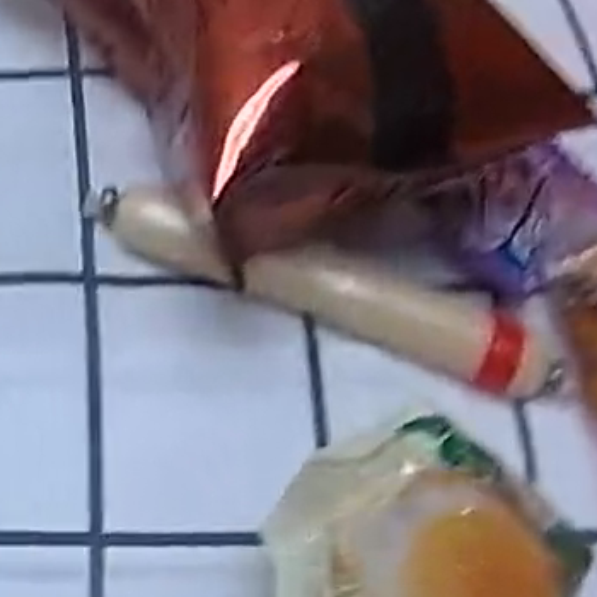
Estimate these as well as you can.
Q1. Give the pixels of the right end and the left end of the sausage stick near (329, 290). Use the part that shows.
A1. (561, 378) and (91, 211)

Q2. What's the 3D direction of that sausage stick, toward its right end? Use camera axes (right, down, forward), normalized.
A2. x=0.95, y=0.31, z=-0.01

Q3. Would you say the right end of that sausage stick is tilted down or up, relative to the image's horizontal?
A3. Down.

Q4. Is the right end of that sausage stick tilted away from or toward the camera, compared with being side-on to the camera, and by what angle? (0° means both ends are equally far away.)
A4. 1 degree away.

